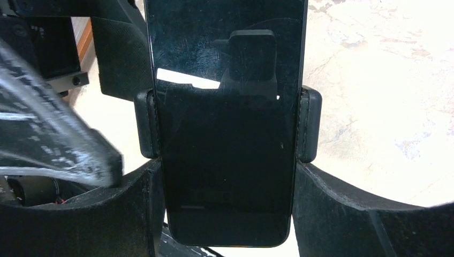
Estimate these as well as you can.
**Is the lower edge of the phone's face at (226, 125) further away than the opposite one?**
Yes

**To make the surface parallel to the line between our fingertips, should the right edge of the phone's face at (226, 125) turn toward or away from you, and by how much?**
Turn it 1 degree away from me

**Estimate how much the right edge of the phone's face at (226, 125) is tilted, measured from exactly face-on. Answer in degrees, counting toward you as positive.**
2

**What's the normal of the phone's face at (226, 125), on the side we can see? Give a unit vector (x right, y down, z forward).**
x=-0.04, y=0.27, z=-0.96

